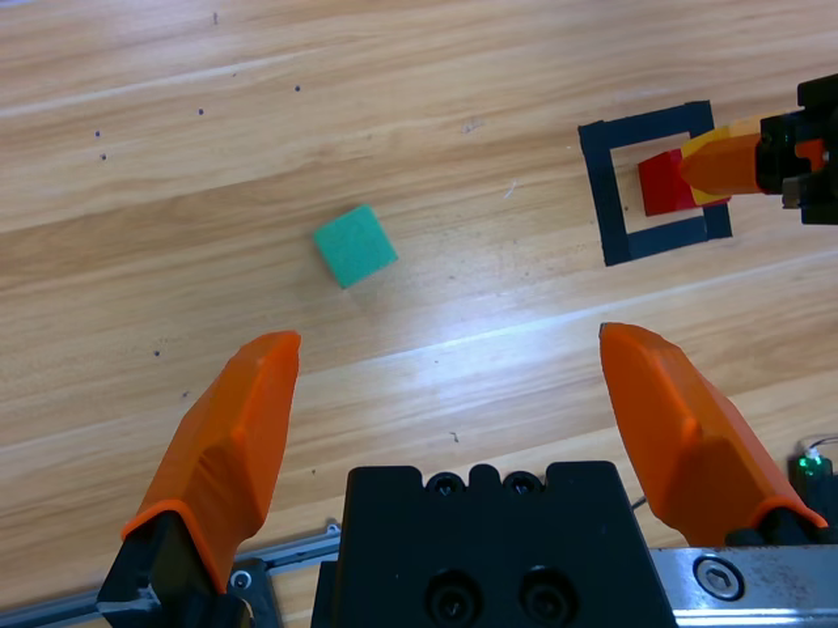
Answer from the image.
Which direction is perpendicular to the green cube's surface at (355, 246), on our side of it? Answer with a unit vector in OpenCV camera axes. [0.07, 0.05, -1.00]
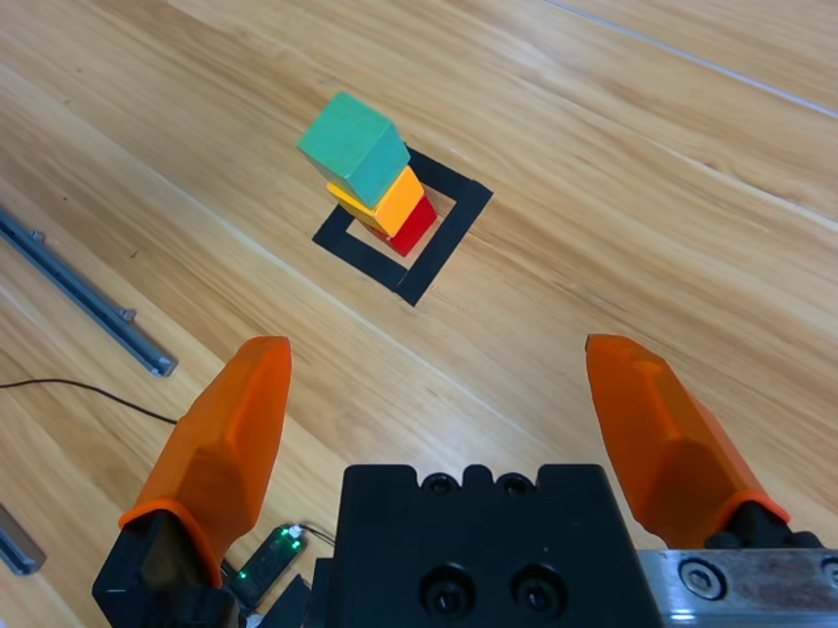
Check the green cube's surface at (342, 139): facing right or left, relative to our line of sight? left
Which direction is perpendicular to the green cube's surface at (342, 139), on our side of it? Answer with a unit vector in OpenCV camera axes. [-0.26, -0.19, -0.95]
